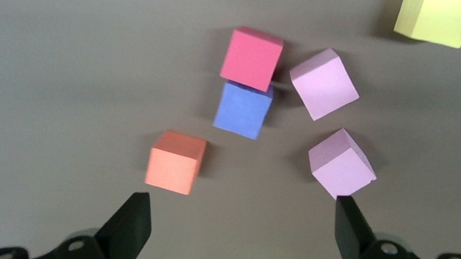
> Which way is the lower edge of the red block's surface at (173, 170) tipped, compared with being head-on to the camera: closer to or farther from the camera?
Farther.
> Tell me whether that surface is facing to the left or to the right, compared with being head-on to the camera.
Left.
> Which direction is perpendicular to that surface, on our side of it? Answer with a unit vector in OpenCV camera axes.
(-0.14, 0.41, -0.90)
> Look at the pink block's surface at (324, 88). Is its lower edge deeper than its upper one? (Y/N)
Y
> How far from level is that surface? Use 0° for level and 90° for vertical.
1 degree.
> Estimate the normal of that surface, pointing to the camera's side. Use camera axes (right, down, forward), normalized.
(-0.13, 0.41, -0.90)
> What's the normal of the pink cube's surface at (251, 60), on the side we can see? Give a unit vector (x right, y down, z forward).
(-0.12, 0.40, -0.91)
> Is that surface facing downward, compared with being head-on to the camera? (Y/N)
Y
